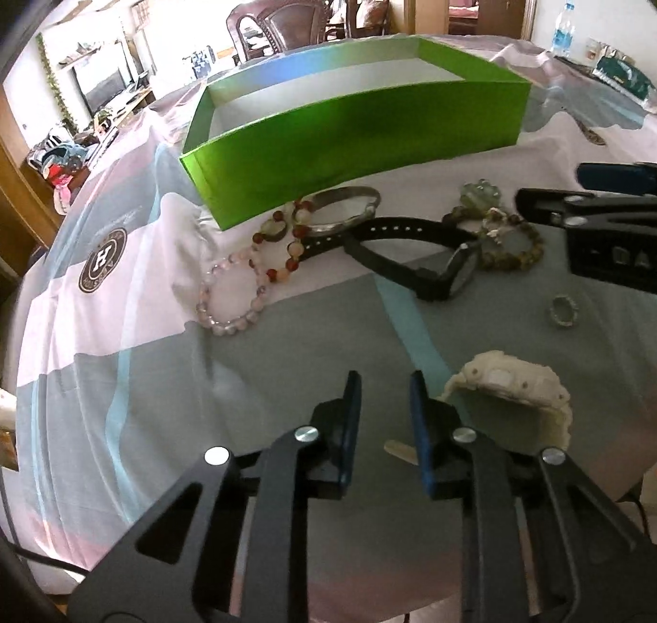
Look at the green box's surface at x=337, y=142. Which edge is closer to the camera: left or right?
The left edge.
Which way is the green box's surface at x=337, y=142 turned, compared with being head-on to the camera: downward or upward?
Downward.
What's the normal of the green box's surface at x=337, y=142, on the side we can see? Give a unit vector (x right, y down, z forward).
(0.31, 0.81, -0.50)
